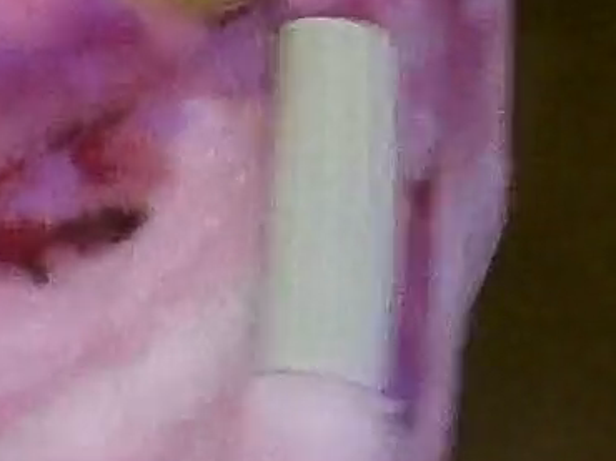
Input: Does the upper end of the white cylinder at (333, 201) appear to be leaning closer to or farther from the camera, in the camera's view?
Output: Farther
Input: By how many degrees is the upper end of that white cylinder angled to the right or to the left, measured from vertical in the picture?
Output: Right by 1 degree
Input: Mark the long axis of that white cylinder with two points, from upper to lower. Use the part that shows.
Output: (329, 16) and (326, 386)
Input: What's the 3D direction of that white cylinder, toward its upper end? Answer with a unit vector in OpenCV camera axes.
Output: (0.07, -0.96, 0.26)
